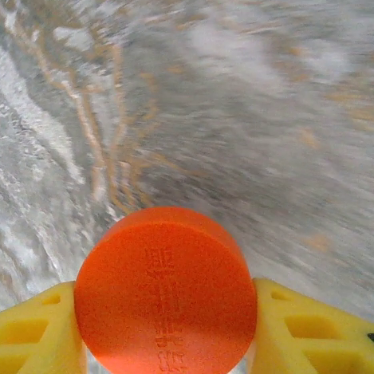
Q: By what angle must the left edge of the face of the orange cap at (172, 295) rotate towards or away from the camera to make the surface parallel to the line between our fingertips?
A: turn it 5 degrees towards the camera
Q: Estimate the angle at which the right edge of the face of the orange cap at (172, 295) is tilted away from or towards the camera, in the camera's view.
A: 4 degrees towards
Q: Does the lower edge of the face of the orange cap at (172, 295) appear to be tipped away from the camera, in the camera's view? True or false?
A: true
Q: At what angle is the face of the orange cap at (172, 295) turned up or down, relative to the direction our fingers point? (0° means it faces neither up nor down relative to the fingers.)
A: 19 degrees up
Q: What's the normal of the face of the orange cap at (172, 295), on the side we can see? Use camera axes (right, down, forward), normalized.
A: x=-0.01, y=0.12, z=-0.99
